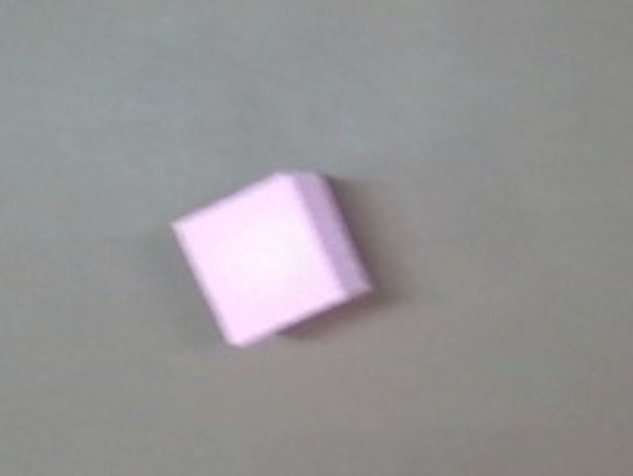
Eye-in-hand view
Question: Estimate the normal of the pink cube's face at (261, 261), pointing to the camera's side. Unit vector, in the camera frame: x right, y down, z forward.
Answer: [-0.24, 0.05, -0.97]

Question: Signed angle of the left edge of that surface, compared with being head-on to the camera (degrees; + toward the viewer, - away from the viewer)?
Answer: -17

